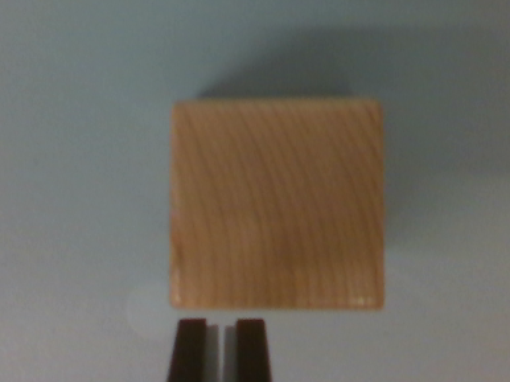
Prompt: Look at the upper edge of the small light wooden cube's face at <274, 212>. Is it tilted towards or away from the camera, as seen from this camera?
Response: towards the camera

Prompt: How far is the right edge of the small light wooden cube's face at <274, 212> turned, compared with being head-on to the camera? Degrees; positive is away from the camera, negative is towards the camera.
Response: 2

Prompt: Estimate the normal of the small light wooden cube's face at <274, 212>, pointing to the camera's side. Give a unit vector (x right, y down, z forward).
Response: (0.01, 0.14, -0.99)

